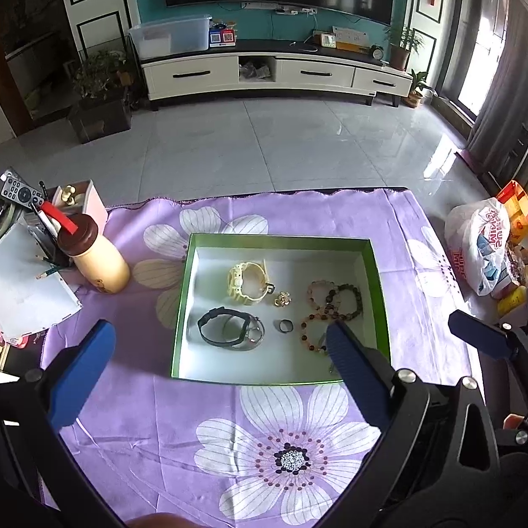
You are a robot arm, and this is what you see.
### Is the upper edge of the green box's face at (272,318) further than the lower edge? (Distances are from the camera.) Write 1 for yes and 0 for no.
1

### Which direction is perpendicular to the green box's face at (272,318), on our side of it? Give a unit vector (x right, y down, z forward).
(0.08, -0.47, -0.88)

